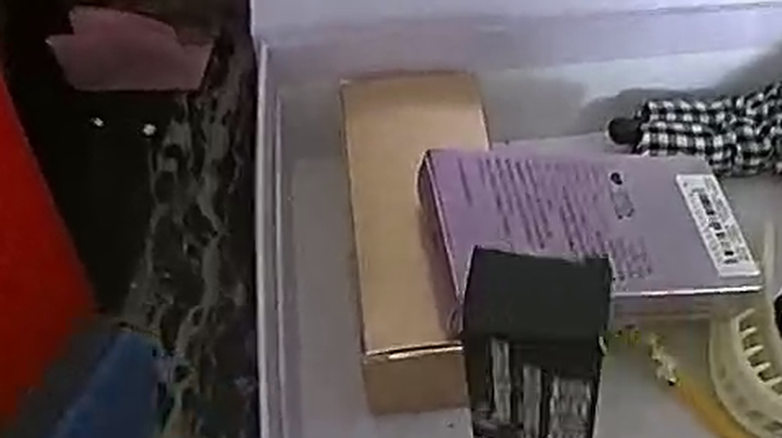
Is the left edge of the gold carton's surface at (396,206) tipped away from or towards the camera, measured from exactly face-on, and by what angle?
0 deg
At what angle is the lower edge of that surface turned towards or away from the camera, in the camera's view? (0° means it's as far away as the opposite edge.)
towards by 37 deg
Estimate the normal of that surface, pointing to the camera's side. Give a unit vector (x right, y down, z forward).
[-0.01, -0.59, -0.81]
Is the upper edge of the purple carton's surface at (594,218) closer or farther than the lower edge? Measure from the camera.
farther
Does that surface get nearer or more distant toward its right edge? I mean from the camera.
more distant
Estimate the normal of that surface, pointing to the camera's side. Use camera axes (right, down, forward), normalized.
[0.23, -0.59, -0.77]
